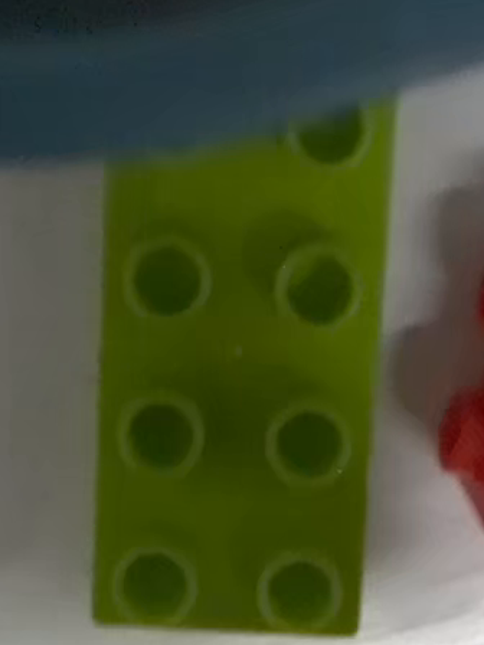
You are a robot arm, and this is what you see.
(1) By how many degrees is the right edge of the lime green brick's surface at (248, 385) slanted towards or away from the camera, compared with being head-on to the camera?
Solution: 2° away from the camera
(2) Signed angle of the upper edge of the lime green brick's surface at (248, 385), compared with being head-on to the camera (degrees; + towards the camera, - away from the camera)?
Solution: 14
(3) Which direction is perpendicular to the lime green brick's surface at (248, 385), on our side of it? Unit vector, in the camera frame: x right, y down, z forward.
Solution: [0.02, 0.18, -0.98]
